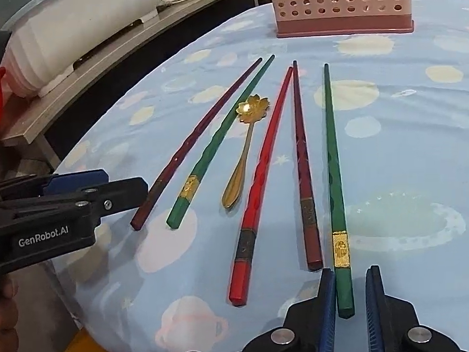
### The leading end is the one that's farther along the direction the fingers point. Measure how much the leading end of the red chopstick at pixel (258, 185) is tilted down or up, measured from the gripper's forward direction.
34° up

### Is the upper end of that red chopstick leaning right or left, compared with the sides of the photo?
Right

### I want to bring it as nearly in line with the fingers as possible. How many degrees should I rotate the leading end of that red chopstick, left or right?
Turn it 3° right

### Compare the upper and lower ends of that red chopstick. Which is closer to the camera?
Lower

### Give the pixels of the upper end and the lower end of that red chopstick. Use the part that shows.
(290, 67) and (236, 306)

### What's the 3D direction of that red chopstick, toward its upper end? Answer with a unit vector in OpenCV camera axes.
(0.22, -0.69, 0.69)

